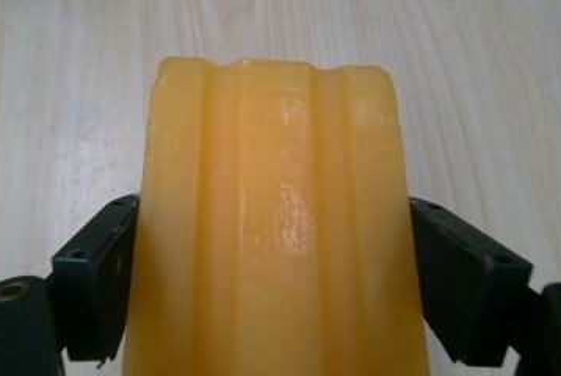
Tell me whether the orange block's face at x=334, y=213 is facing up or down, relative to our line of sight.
Up.

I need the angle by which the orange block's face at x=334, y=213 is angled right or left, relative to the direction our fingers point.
0°.

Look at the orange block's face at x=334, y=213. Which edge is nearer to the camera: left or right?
The left edge.

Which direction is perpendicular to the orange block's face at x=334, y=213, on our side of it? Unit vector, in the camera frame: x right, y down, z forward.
x=0.13, y=-0.24, z=-0.96

